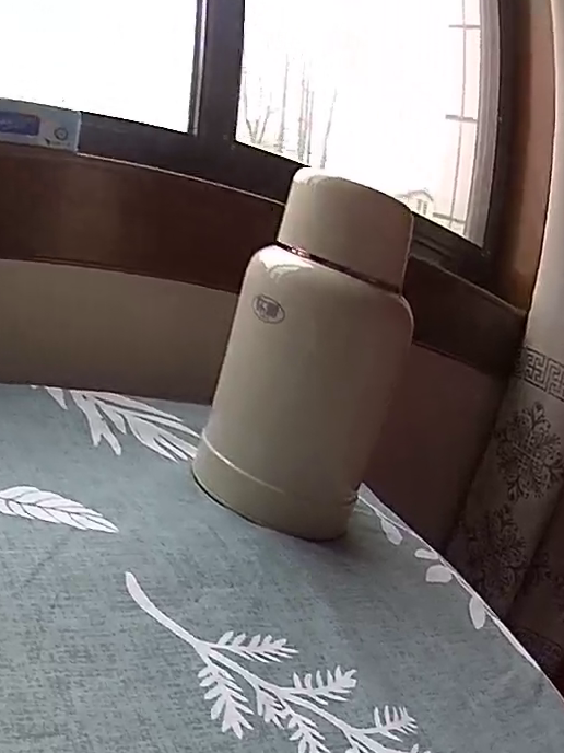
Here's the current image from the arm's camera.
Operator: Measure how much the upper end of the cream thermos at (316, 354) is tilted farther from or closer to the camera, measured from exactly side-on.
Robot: 3 degrees closer.
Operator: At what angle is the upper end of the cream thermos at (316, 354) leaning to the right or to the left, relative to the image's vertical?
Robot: 15 degrees right.
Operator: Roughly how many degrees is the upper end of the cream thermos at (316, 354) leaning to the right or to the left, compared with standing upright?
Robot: 1 degree left.
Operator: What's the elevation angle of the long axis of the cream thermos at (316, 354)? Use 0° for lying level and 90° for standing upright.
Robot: 84 degrees.
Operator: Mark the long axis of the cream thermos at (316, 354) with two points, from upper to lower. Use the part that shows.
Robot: (355, 181) and (262, 527)
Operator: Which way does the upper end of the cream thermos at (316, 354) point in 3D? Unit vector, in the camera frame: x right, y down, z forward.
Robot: (0.30, -0.95, -0.10)
